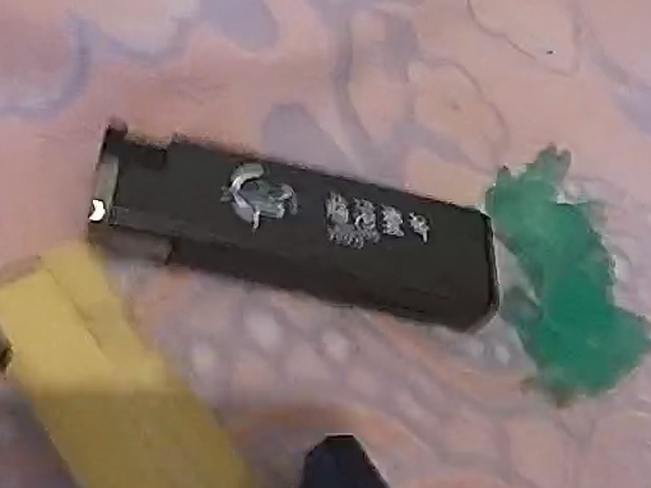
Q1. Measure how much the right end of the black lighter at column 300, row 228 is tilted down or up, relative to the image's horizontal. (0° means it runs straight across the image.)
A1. 15° down

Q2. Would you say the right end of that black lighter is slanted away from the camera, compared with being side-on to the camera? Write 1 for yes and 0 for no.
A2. 1

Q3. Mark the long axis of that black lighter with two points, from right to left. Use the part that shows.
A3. column 501, row 284 and column 95, row 175

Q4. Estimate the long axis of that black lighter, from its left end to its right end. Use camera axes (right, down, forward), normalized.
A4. [0.94, 0.25, 0.24]

